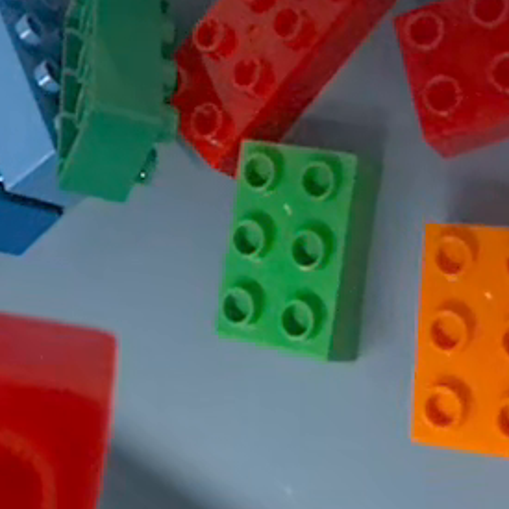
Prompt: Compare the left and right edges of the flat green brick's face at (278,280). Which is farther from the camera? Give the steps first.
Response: Normal (right, down, forward): (-0.38, -0.02, -0.92)
Result: left

